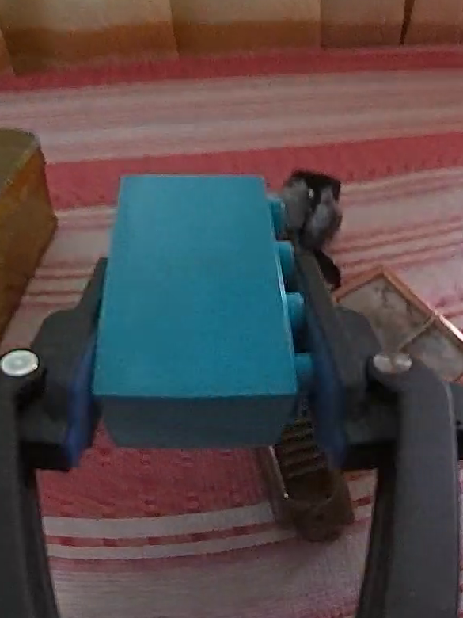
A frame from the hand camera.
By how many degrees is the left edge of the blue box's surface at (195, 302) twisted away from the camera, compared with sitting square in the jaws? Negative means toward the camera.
-2
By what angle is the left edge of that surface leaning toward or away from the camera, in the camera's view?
Toward by 2°
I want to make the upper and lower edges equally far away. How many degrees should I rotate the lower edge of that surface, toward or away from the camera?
Turn it away from the camera by 34°
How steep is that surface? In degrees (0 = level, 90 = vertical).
8°
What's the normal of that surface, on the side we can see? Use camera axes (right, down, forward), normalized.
(0.09, -0.54, -0.84)
